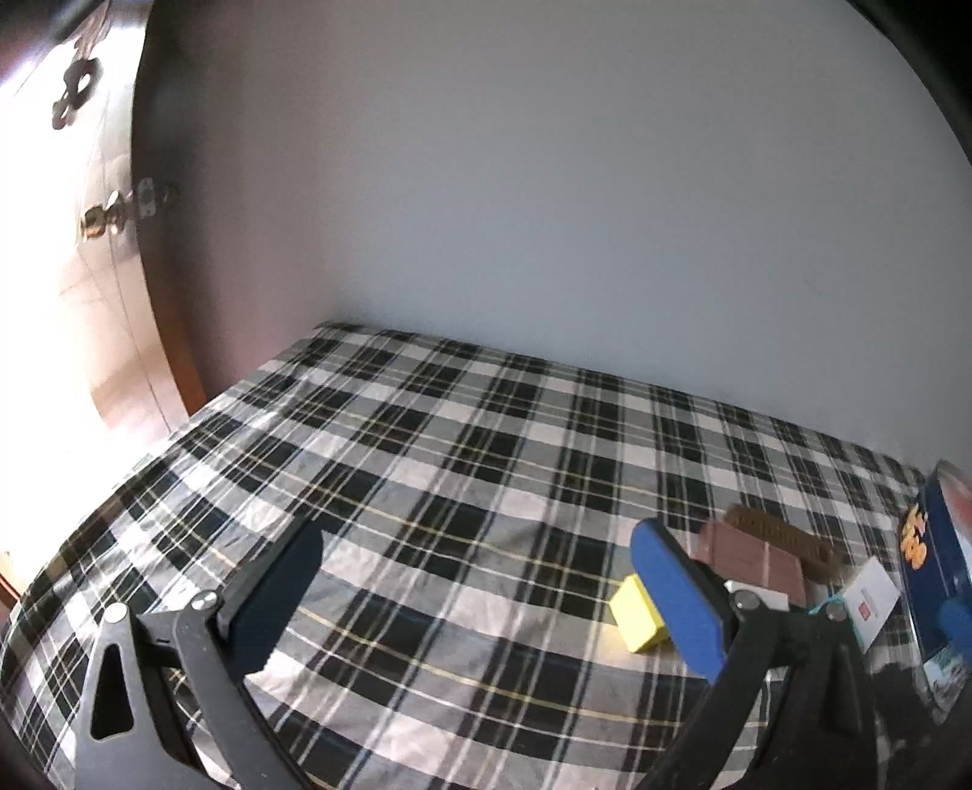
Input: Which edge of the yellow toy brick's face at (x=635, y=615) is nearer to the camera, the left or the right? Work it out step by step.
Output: Normal (right, down, forward): (-0.97, 0.07, -0.24)
Result: The right edge.
